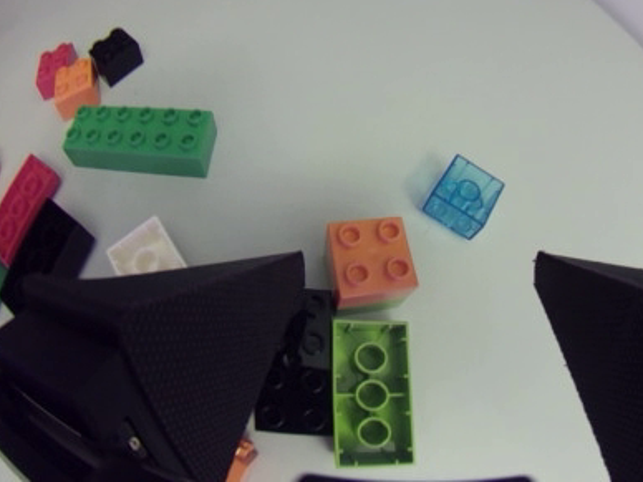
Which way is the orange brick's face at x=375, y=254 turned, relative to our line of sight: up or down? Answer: up
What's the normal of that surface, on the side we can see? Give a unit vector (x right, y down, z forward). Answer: [0.01, -0.38, -0.93]
